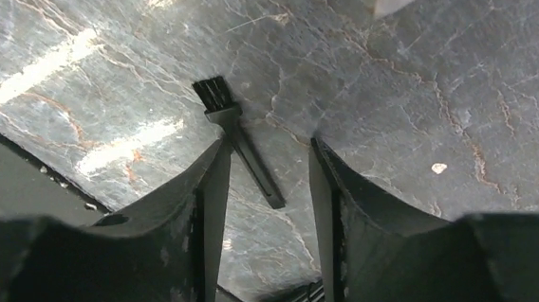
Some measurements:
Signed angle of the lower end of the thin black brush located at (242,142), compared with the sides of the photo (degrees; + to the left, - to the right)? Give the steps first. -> Ends: lower (280,208); upper (204,77)
Result: -30
